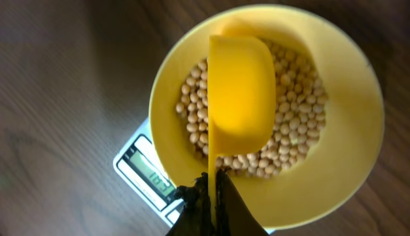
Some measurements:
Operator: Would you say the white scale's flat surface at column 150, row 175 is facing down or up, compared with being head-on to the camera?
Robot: down
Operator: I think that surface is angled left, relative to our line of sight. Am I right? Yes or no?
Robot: yes
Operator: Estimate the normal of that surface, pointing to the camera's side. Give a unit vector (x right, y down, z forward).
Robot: x=-0.28, y=0.29, z=-0.91
